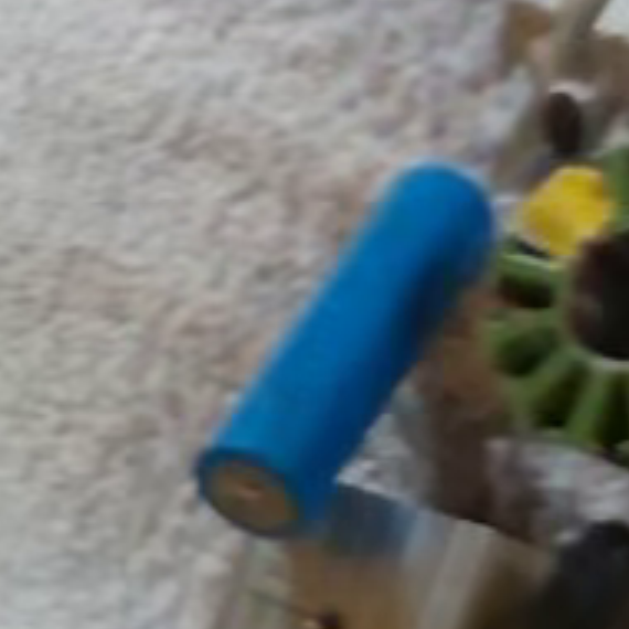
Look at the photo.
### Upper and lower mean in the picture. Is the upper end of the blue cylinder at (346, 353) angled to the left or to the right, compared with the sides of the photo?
To the right.

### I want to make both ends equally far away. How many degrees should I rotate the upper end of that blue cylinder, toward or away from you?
Turn it 29 degrees toward me.

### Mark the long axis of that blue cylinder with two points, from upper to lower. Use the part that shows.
(467, 173) and (232, 523)

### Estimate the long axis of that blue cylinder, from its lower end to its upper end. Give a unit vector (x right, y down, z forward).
x=0.47, y=-0.73, z=0.49

